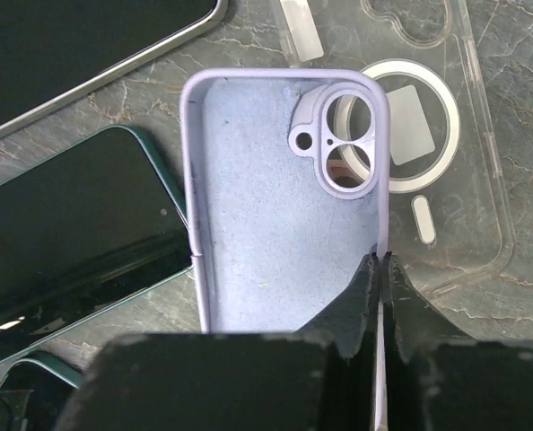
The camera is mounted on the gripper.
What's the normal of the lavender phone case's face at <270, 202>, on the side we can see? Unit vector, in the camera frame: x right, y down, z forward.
[-0.25, 0.30, -0.92]

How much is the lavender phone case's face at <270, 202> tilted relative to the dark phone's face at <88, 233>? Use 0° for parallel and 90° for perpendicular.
8 degrees

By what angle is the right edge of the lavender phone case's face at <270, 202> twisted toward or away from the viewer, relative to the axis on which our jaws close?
2 degrees away

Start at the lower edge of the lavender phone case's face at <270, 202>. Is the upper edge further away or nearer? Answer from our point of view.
nearer

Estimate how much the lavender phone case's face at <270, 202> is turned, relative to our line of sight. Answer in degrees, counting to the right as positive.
-14

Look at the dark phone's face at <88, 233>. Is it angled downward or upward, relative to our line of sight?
down

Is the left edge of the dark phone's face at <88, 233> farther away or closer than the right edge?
farther away

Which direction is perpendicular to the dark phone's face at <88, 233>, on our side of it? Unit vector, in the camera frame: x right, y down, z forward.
[-0.30, 0.18, -0.94]

